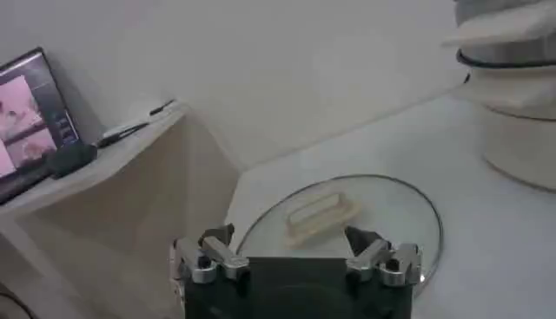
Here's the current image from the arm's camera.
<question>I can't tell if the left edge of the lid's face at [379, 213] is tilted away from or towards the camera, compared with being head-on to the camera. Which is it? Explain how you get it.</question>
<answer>Normal (right, down, forward): x=-0.36, y=-0.85, z=-0.39
Result: away</answer>
